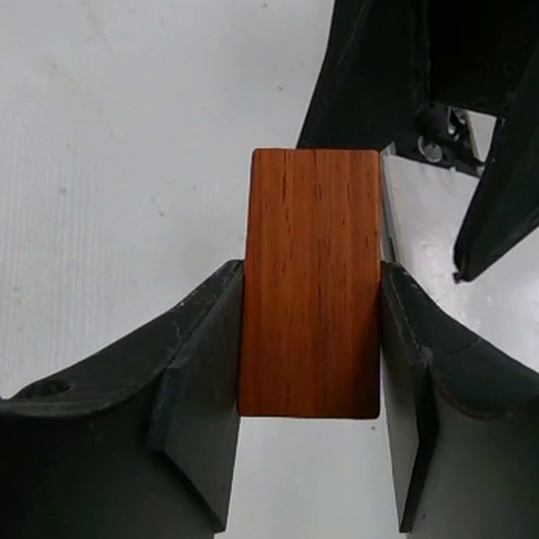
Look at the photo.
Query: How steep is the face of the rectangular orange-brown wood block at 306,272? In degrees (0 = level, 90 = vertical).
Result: 38 degrees
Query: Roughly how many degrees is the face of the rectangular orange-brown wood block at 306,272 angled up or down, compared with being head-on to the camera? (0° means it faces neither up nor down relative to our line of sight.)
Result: Up by 13 degrees
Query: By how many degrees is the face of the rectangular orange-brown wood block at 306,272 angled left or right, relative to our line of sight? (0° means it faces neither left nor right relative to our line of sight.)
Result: Left by 5 degrees
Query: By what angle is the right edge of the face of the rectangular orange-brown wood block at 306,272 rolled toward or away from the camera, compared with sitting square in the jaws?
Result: Toward by 2 degrees
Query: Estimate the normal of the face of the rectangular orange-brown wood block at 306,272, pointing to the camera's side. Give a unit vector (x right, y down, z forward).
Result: [-0.14, -0.23, -0.96]
